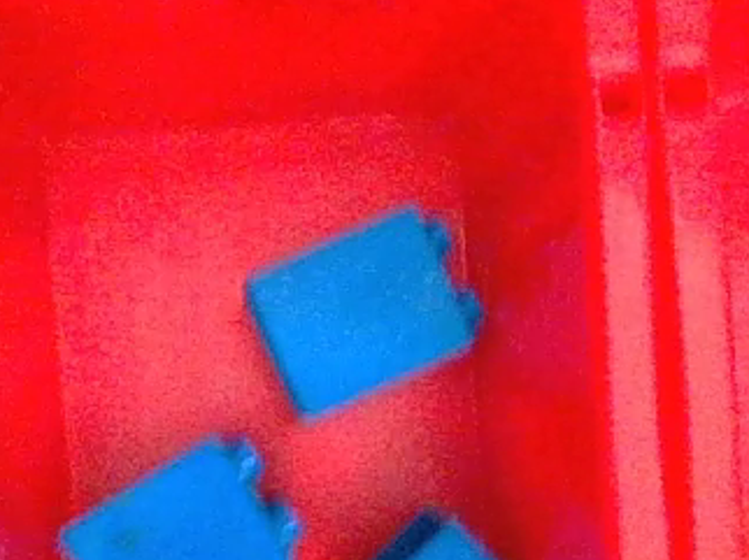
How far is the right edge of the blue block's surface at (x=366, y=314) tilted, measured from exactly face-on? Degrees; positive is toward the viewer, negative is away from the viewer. -6
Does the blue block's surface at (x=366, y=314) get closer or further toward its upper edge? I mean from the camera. Further
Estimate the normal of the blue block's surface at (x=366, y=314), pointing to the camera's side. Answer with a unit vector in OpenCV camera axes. [0.12, -0.18, -0.98]
